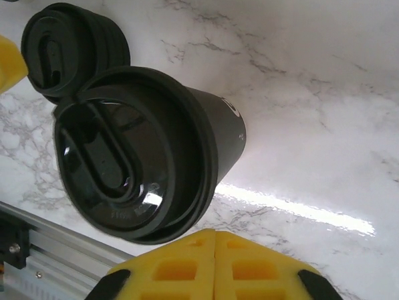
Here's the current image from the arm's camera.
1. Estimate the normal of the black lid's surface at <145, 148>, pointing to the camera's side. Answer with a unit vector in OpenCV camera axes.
(-0.33, 0.23, -0.92)
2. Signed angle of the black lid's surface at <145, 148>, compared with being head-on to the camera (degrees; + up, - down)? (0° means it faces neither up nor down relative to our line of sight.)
-15
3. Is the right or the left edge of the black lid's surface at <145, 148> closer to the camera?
right
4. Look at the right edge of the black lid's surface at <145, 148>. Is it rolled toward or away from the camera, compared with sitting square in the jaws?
toward
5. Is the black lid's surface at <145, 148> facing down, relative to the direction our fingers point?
no
